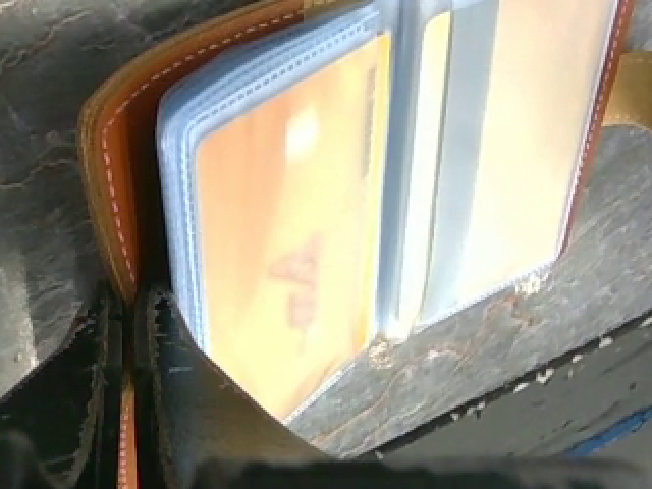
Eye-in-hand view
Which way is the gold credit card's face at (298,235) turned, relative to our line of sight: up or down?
down
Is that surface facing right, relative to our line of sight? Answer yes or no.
yes
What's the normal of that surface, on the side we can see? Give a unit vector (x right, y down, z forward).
[0.77, 0.40, -0.50]
